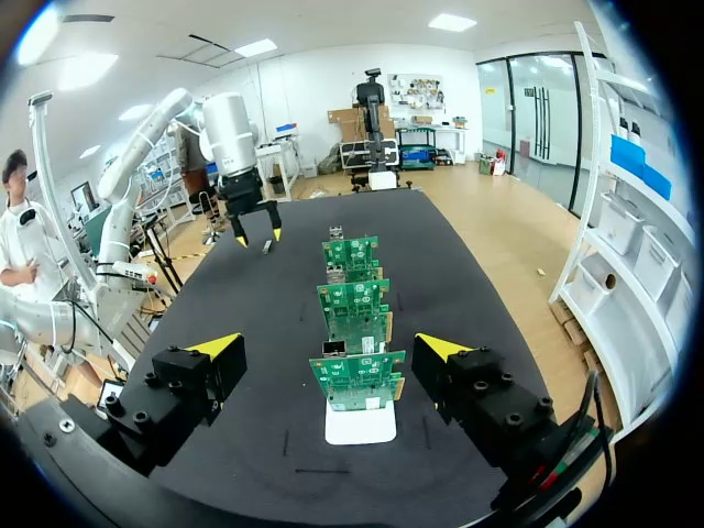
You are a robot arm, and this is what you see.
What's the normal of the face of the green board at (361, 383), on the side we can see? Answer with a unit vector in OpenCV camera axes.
[0.05, 0.58, -0.82]
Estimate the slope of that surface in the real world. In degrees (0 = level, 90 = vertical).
89°
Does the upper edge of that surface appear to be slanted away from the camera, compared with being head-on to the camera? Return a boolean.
False
